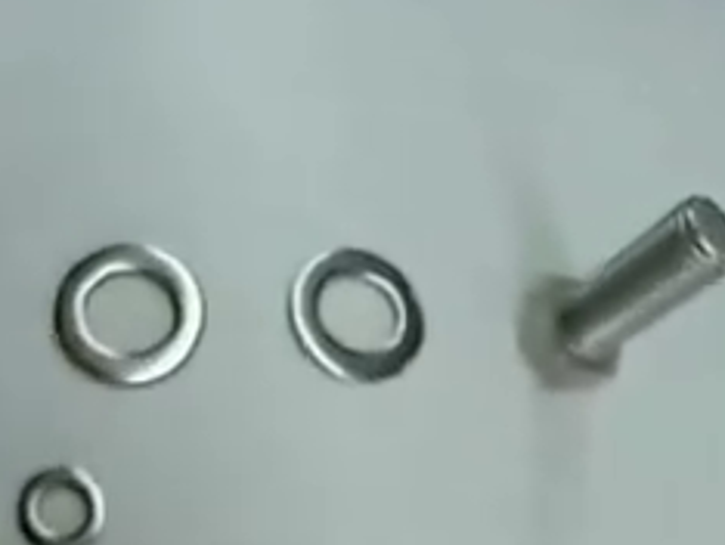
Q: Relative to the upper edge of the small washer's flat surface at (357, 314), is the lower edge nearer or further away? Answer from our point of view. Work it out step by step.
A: Normal (right, down, forward): [0.34, -0.46, -0.82]
Result: Nearer
